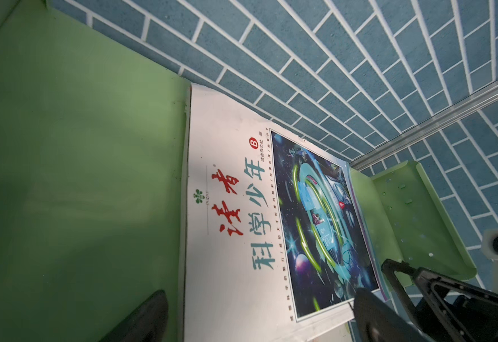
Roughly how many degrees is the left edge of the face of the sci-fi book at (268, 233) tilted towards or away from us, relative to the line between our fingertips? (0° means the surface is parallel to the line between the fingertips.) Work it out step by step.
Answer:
Normal (right, down, forward): (0.58, -0.44, -0.68)
Line between the fingertips: (1.00, -0.01, -0.05)
Result: towards us by 38 degrees
